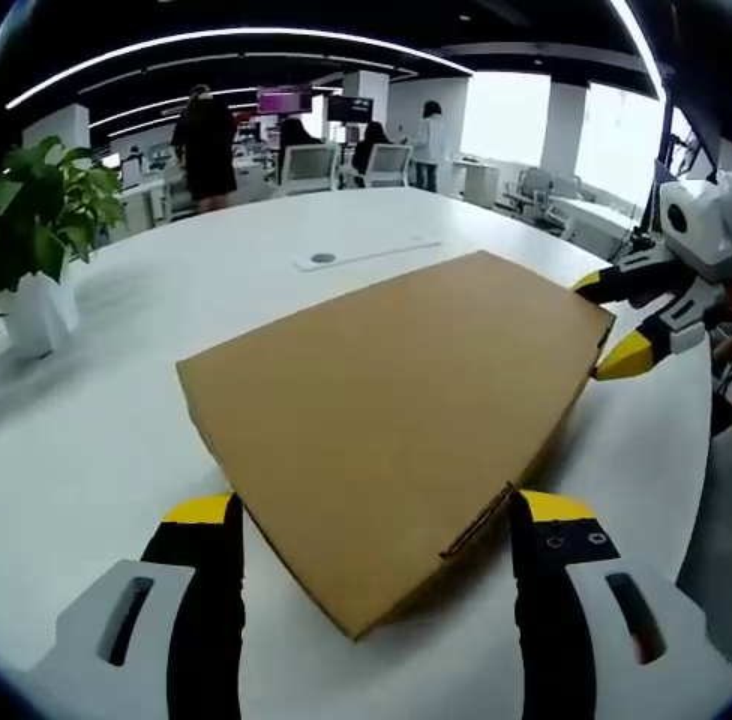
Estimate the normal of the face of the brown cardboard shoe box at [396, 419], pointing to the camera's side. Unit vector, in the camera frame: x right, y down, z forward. (0.05, -0.75, -0.66)
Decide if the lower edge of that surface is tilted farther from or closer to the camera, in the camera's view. closer
